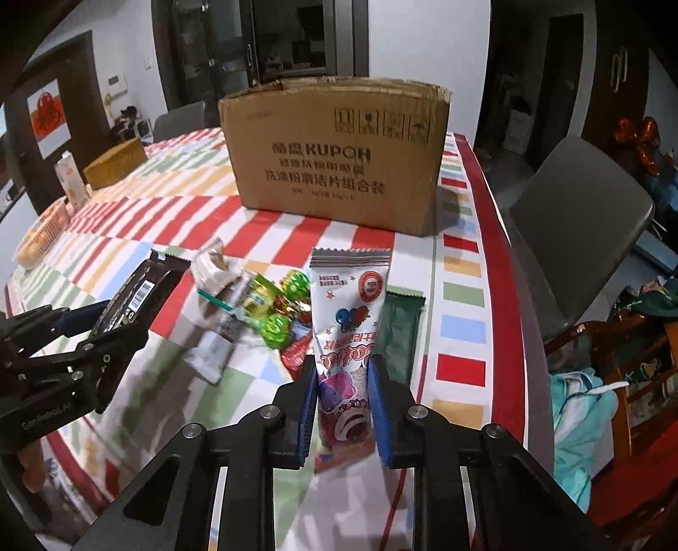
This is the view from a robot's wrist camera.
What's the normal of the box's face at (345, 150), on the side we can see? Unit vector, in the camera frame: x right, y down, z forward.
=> x=-0.33, y=0.73, z=-0.59
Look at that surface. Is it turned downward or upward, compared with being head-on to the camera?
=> down
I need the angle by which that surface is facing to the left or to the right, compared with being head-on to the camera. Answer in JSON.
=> {"direction": "left", "degrees": 20}
